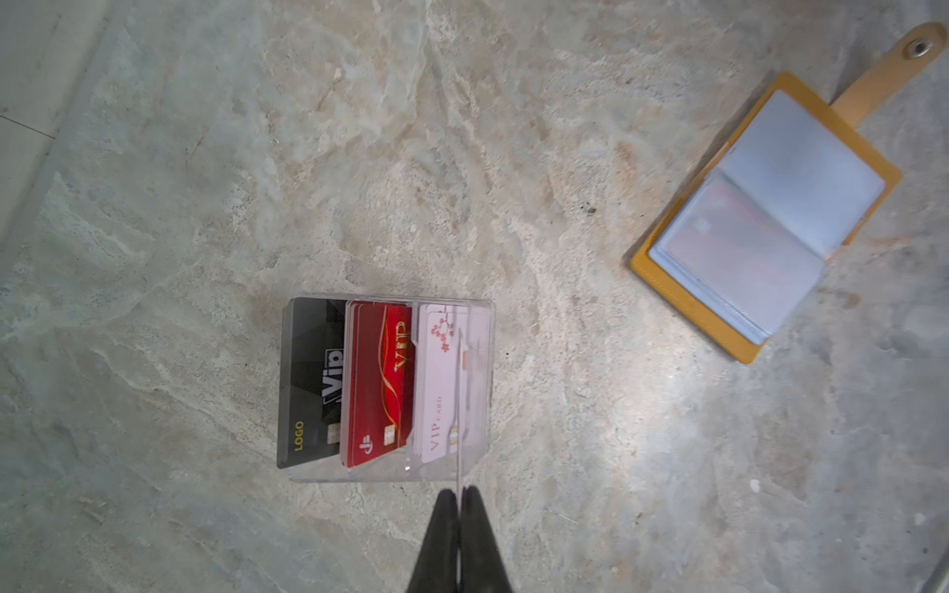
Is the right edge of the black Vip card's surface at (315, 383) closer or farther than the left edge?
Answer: Farther.
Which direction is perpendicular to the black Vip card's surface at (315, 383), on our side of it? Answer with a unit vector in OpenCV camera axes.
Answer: [0.69, 0.01, -0.73]
